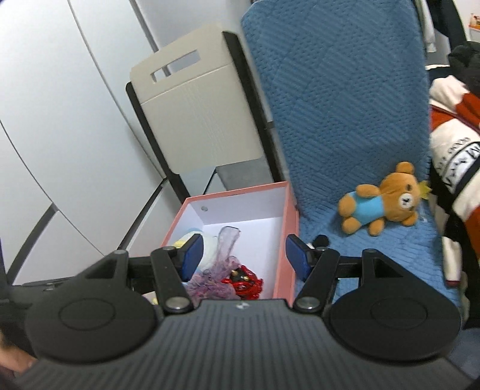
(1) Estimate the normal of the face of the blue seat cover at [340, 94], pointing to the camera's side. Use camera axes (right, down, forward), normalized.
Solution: x=-0.26, y=0.59, z=-0.76
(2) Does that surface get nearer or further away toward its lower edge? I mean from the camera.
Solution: Further away
